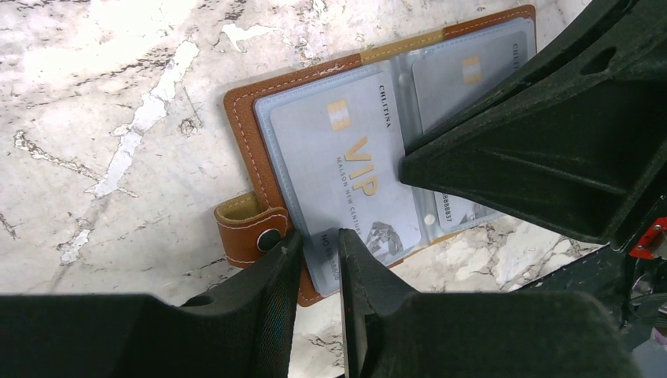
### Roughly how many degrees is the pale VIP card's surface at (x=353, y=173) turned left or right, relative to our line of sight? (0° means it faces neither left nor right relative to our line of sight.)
25° right

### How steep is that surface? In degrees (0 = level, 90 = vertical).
1°

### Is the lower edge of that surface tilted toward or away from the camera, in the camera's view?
away

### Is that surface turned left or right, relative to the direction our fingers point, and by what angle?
25° right

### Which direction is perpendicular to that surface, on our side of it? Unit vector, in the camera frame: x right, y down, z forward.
x=0.37, y=0.24, z=-0.90

